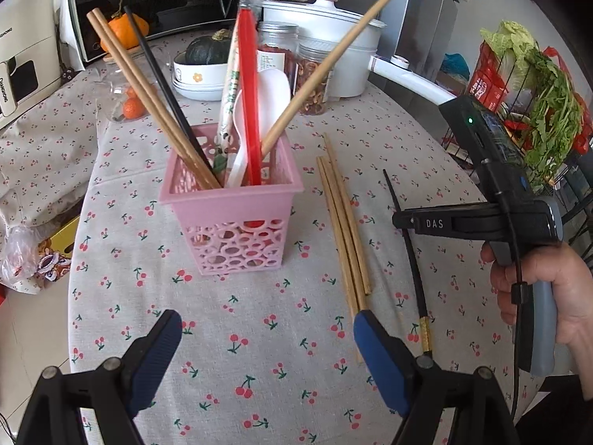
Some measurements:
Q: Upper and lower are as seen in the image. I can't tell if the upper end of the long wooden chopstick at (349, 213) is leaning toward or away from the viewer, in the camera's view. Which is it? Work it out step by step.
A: Ends: upper (323, 133); lower (368, 294)
Axis, lower to upper (right, down, forward): x=-0.08, y=-0.79, z=0.61
Result: away
